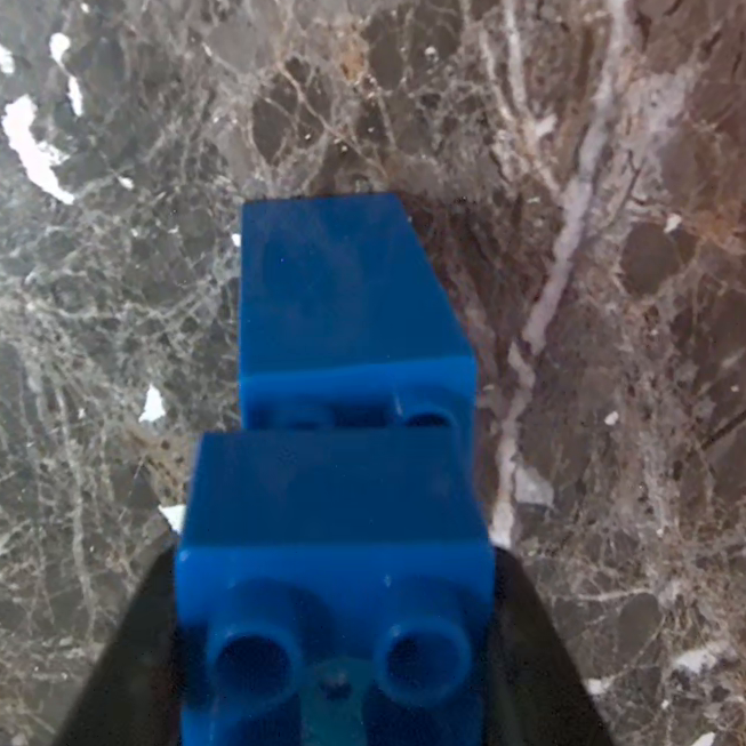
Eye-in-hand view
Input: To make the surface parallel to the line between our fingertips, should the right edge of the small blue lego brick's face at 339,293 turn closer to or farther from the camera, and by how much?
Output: turn it farther from the camera by 4°
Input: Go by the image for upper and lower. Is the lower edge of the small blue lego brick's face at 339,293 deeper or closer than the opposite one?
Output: closer
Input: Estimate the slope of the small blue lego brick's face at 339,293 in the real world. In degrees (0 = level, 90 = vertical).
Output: 88°
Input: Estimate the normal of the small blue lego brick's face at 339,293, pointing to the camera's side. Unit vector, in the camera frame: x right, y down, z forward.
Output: x=-0.04, y=-0.84, z=-0.54
